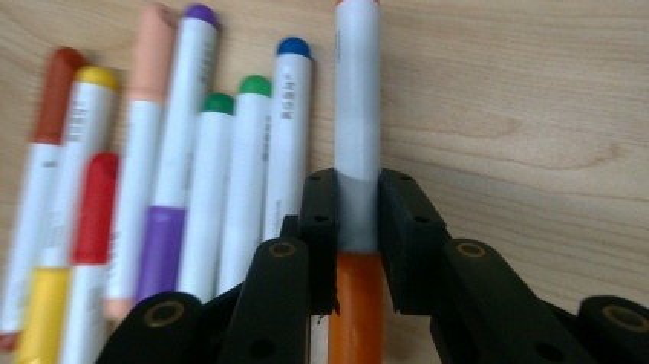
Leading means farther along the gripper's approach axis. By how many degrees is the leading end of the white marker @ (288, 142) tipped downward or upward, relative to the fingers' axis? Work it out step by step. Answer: Ends: upper (297, 38); lower (279, 240)
Axis, lower to upper (right, down, forward): x=0.07, y=-0.99, z=0.12
Fingers: x=-0.01, y=-0.31, z=0.95
Result: 65 deg upward
